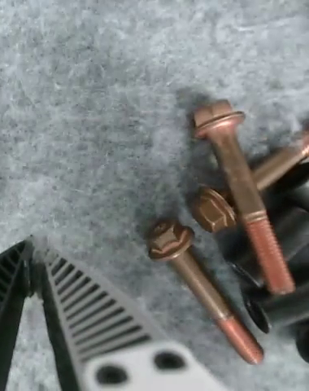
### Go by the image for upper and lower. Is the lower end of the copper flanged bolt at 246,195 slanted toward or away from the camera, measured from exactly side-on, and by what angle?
toward the camera by 4 degrees

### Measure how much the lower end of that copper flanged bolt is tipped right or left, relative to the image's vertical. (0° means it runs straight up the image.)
right by 21 degrees

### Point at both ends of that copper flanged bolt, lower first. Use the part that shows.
284,294 and 210,104

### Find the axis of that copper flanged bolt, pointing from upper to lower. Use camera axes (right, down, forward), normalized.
(0.30, 0.94, -0.13)

